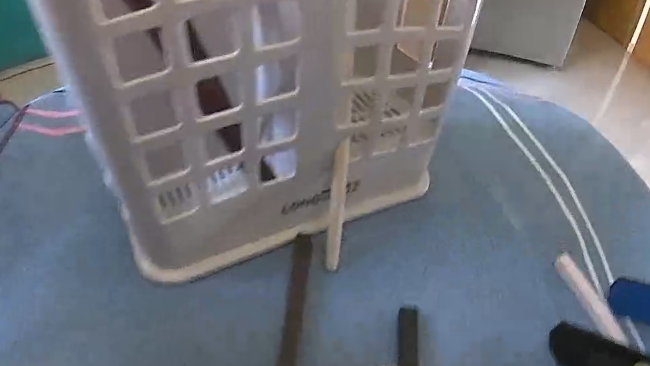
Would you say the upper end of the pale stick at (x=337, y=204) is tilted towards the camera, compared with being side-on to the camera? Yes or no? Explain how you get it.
Ends: upper (x=342, y=137); lower (x=330, y=270)
Axis, lower to upper (right, down, forward): (0.08, -0.99, -0.14)
Result: yes
